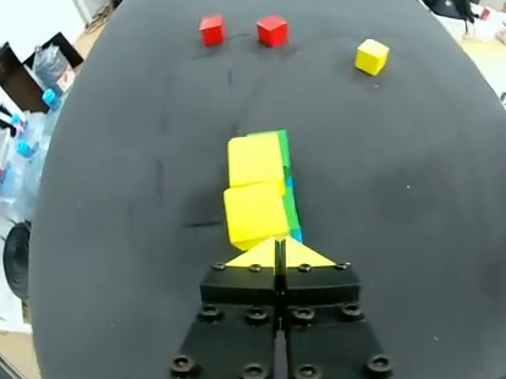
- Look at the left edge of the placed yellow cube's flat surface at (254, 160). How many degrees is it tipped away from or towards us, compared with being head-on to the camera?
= 7 degrees away from us
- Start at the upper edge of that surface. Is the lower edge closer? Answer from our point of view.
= yes
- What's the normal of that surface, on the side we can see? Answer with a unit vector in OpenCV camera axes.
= x=-0.12, y=-0.36, z=-0.92
